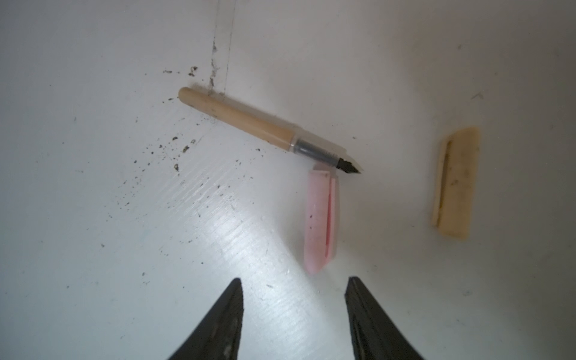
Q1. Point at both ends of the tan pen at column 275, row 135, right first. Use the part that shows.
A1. column 359, row 171 and column 178, row 92

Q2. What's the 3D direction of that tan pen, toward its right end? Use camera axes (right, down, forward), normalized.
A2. (0.92, 0.39, -0.10)

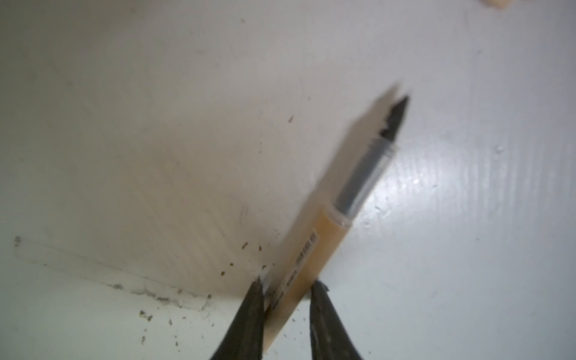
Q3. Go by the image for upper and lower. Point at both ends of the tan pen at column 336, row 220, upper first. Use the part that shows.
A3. column 413, row 99 and column 258, row 343

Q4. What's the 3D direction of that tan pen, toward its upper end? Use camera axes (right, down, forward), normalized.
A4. (0.48, -0.84, -0.24)

